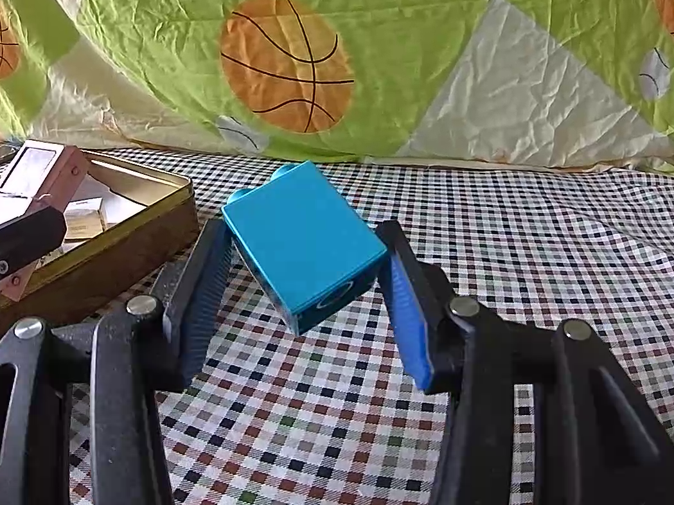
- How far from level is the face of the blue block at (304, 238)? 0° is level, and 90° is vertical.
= 32°
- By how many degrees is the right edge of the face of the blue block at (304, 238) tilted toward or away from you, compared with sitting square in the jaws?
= 1° toward
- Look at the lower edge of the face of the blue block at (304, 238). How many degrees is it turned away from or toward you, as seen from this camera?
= 25° toward
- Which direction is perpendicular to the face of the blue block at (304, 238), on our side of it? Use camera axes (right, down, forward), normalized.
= [0.06, -0.39, -0.92]
